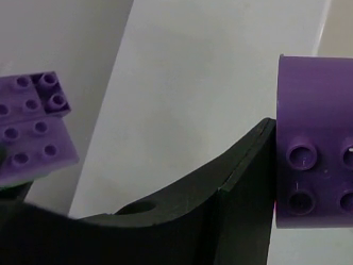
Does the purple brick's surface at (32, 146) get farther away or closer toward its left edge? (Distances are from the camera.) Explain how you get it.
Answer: Normal (right, down, forward): x=0.58, y=-0.36, z=-0.73
Result: closer
